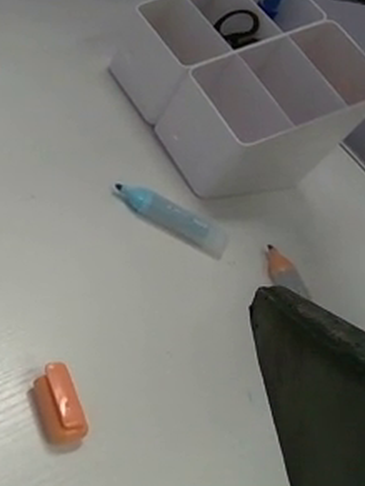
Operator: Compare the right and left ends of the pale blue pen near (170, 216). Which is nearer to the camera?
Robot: The left end.
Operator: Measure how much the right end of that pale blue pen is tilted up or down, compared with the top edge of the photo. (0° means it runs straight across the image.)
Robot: 28° down.
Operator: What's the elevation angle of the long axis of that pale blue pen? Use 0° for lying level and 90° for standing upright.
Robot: 0°.
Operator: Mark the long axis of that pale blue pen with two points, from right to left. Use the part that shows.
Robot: (226, 246) and (115, 186)
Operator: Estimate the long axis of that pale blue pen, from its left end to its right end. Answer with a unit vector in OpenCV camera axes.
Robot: x=0.86, y=0.46, z=0.22
